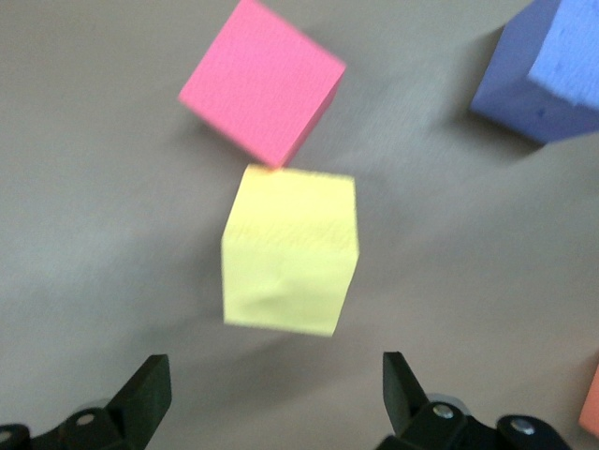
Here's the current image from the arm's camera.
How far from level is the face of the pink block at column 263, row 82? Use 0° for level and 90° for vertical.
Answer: 1 degree
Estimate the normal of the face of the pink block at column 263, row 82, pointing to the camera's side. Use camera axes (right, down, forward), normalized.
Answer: (-0.02, 0.07, -1.00)
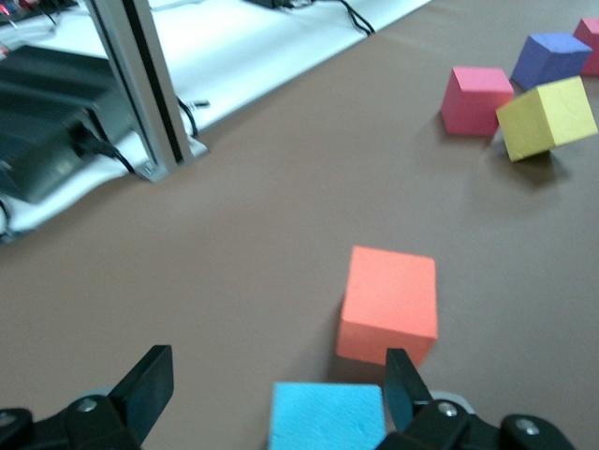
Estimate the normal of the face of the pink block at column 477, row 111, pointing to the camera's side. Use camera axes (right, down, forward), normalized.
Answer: (-0.14, 0.74, -0.66)
